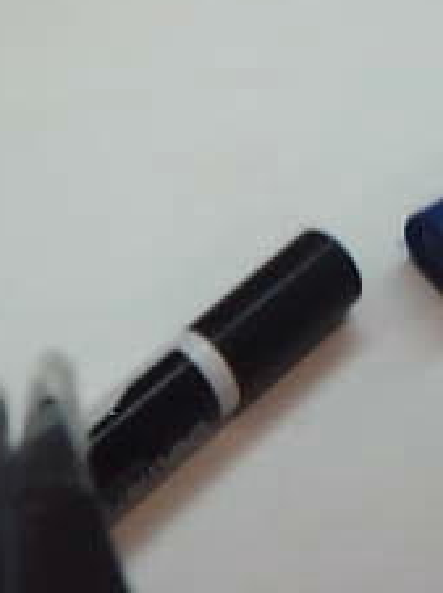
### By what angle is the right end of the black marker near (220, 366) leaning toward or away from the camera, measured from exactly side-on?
Away from the camera by 25°.

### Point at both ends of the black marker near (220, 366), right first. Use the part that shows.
(344, 251) and (90, 488)

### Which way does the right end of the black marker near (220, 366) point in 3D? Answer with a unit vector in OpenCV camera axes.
x=0.68, y=-0.58, z=0.44

